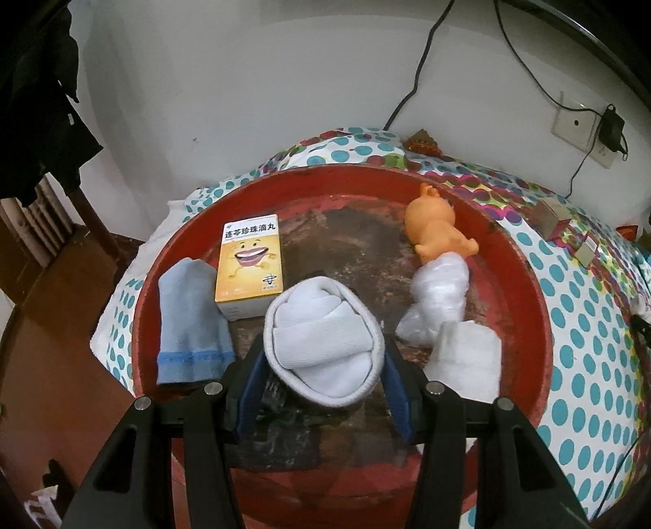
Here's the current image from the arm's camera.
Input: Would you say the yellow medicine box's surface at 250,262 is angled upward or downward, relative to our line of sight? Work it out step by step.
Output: Normal (right, down, forward): [-0.02, -0.63, -0.78]
Result: upward
